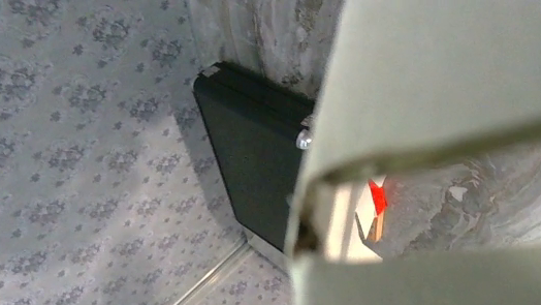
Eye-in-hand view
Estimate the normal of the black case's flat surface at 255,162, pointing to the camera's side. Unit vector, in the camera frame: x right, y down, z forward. [-0.68, 0.55, -0.48]
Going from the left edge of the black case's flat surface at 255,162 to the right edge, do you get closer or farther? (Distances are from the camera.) Closer.
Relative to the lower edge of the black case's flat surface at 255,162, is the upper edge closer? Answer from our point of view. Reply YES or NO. YES
